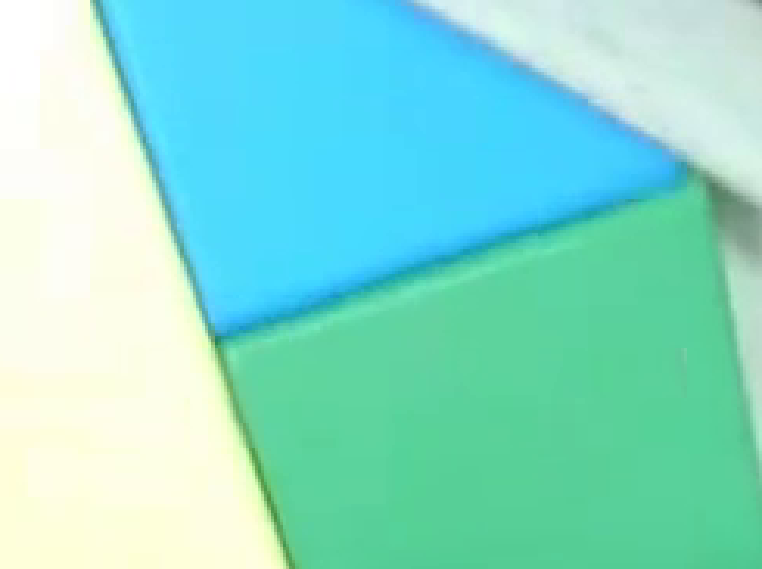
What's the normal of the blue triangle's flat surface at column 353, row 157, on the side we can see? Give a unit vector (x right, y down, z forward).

[0.02, 0.12, -0.99]

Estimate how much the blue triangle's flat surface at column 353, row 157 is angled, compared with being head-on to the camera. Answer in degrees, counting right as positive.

0

